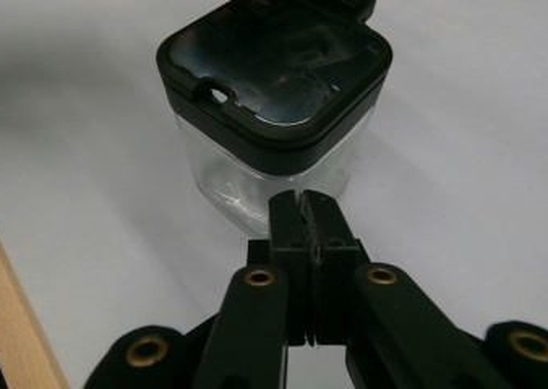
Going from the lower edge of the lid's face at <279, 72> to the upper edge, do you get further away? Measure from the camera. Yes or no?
Yes
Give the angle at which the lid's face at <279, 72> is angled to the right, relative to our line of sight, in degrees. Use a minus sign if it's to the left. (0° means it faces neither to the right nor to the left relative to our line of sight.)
5
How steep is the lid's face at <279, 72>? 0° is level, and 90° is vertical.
2 degrees
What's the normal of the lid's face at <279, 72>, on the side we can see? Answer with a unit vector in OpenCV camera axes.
x=0.05, y=-0.50, z=-0.87
